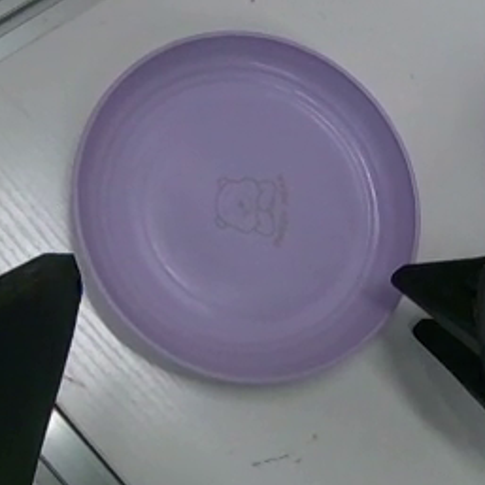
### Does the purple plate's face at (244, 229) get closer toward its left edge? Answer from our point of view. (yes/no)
yes

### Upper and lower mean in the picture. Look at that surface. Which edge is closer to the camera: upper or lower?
lower

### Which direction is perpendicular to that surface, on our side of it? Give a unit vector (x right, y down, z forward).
(0.25, -0.19, -0.95)

